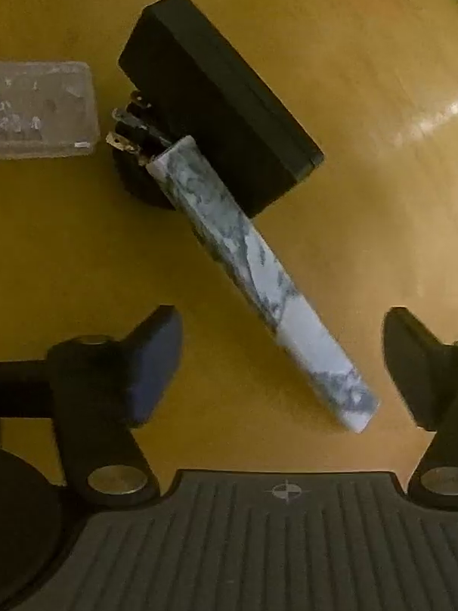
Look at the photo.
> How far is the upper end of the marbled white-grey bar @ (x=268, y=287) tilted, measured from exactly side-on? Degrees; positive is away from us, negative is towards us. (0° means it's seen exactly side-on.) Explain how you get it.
Ends: upper (x=169, y=146); lower (x=370, y=425)
Axis, lower to upper (right, down, forward): x=-0.56, y=-0.75, z=-0.36
Result: -24
